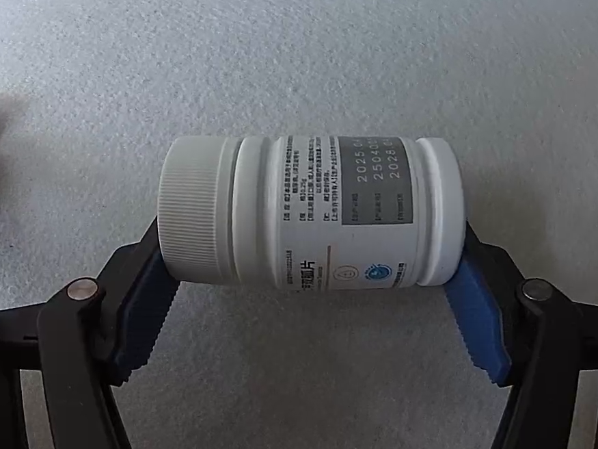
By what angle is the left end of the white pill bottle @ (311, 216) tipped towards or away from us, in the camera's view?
towards by 2 deg
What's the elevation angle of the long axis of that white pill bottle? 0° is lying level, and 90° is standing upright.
1 deg
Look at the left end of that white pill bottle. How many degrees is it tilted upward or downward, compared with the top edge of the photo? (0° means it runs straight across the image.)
0 deg
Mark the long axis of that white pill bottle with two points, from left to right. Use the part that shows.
(157, 210) and (464, 211)
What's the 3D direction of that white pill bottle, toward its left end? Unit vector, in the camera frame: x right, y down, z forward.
(-1.00, -0.01, 0.00)
